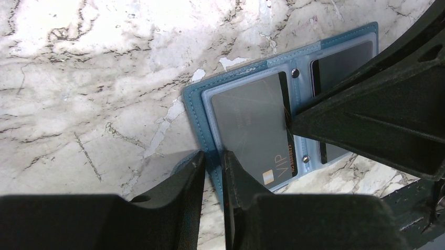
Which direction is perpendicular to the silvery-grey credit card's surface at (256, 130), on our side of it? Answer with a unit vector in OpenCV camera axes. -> x=0.34, y=0.27, z=-0.90
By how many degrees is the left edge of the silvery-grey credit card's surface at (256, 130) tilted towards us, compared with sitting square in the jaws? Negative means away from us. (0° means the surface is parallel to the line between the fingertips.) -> 20
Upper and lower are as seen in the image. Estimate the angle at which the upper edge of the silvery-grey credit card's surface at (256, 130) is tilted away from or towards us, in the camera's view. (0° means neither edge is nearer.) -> towards us by 19 degrees
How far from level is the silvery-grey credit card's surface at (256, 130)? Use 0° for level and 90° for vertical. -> 2 degrees
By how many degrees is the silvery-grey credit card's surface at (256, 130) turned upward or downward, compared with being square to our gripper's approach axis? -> upward by 33 degrees
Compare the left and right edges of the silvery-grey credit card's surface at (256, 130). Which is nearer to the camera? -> the left edge
